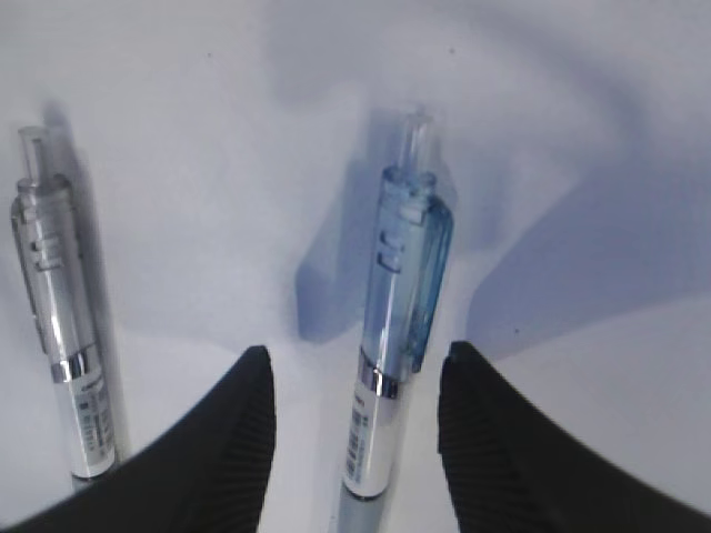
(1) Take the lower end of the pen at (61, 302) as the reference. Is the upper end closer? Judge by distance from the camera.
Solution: yes
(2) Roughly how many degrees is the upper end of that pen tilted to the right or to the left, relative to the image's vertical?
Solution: 12° to the left
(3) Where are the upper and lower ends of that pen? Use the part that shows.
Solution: (25, 127) and (97, 476)
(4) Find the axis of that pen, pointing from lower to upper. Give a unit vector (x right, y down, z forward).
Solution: (0.03, -0.90, -0.44)
